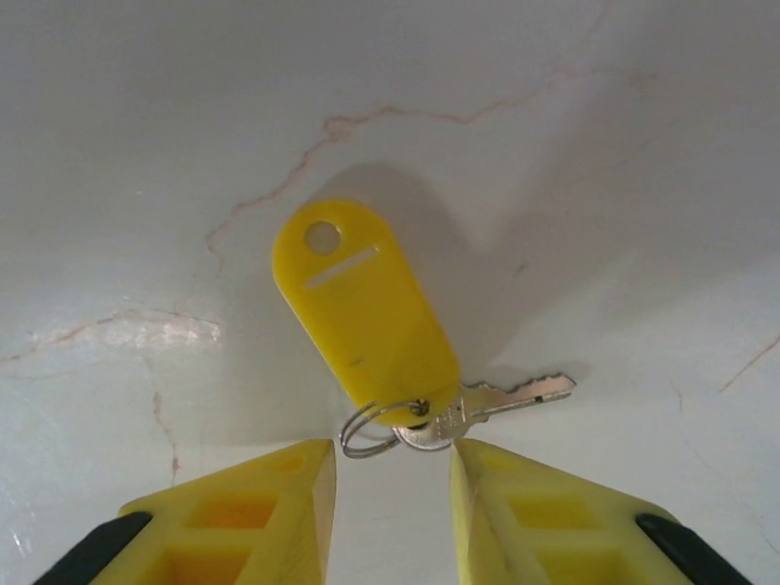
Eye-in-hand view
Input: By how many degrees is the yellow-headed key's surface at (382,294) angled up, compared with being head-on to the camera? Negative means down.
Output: -21
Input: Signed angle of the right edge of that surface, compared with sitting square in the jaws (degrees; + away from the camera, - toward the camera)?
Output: 7
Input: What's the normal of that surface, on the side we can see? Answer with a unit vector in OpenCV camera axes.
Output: [0.12, 0.36, -0.93]
